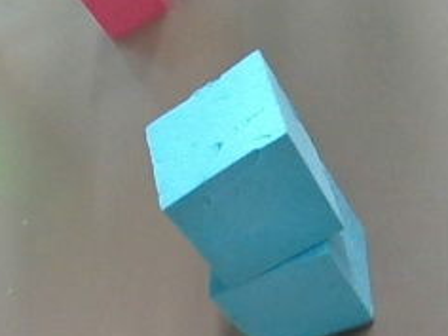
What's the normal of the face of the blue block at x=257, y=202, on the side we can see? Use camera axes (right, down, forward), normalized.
(0.08, 0.64, -0.76)

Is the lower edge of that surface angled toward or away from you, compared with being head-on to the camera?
Away

